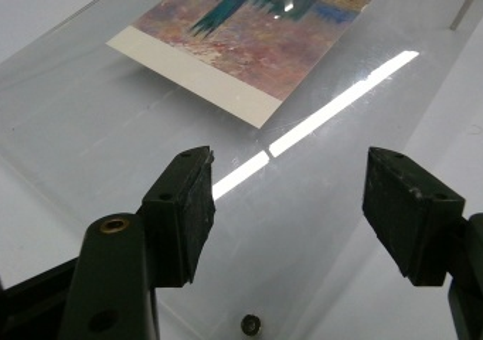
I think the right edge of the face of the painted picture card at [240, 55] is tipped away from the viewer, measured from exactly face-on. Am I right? no
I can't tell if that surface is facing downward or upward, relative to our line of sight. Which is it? up
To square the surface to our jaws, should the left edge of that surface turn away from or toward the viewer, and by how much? turn it 5° toward the viewer
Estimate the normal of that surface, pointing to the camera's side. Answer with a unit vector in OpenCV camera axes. x=-0.16, y=-0.48, z=-0.86
